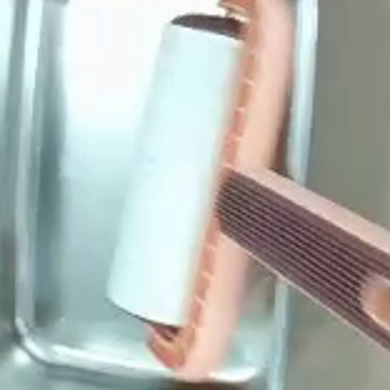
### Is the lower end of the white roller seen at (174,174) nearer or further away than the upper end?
Further away.

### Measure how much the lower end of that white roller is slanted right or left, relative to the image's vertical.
Left by 12°.

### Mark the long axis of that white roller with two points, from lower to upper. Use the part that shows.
(143,320) and (206,29)

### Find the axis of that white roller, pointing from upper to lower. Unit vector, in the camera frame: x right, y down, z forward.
(-0.21, 0.95, 0.23)

